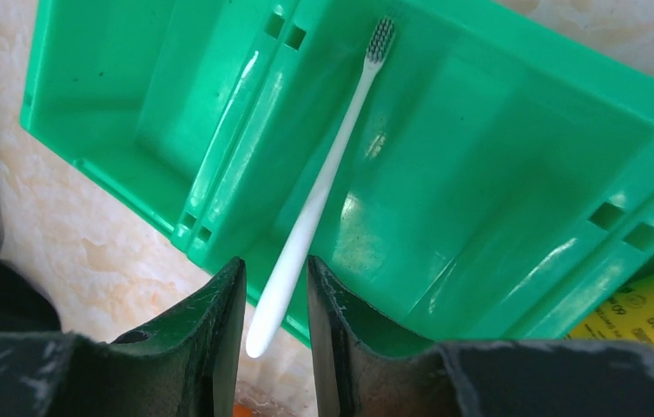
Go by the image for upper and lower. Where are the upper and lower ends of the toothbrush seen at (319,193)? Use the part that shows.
(391,19) and (251,357)
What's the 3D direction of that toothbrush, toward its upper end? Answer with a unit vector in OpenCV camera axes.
(0.38, -0.92, -0.05)
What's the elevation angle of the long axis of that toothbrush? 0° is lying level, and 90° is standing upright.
18°
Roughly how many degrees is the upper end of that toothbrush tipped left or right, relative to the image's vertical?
22° right
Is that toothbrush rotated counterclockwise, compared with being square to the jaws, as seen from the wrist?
no
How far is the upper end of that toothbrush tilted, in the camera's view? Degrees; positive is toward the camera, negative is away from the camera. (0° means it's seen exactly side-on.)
2
